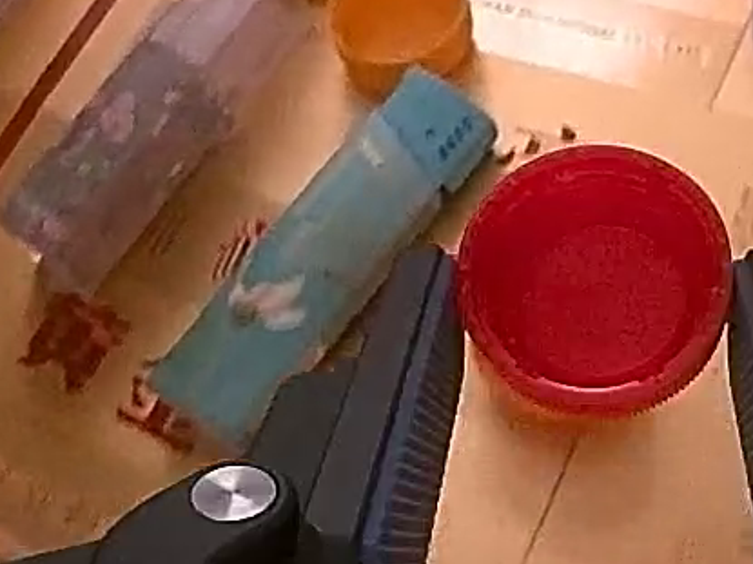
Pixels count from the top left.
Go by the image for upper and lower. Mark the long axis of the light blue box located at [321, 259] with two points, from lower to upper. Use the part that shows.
[186, 429] and [459, 88]
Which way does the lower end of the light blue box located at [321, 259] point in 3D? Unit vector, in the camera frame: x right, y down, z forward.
x=-0.60, y=0.77, z=-0.21
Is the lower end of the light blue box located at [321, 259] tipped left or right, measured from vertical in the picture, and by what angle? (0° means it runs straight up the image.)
39° left.
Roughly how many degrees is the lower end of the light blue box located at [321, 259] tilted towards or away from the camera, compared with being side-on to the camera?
12° towards the camera.
